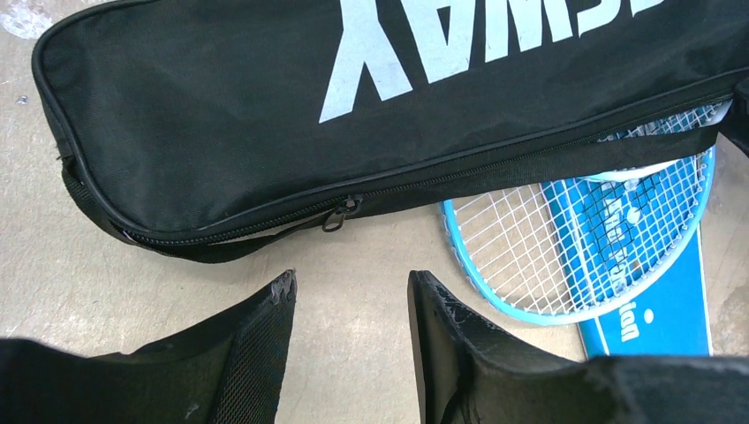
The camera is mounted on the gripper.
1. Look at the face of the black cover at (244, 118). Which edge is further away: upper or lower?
the upper edge
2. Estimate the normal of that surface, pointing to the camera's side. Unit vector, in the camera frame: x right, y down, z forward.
[0.19, -0.08, -0.98]
